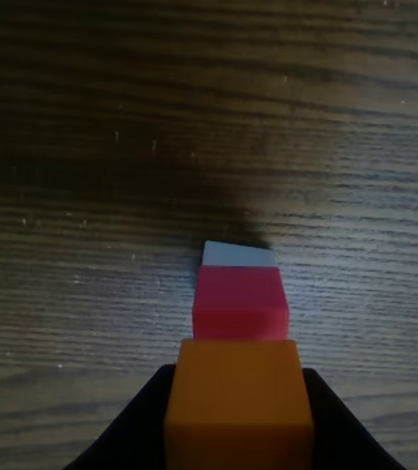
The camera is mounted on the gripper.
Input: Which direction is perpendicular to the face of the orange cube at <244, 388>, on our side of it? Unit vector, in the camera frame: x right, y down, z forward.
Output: (-0.06, -0.90, -0.42)
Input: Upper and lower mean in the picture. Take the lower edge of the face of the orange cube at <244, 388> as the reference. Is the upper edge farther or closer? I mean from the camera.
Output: Farther.
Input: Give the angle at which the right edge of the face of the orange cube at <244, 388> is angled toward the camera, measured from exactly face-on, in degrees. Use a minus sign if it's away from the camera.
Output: 1
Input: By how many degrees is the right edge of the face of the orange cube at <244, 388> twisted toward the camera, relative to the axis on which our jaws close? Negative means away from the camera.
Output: 3
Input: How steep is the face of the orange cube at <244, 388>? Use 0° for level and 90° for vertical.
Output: 85°.
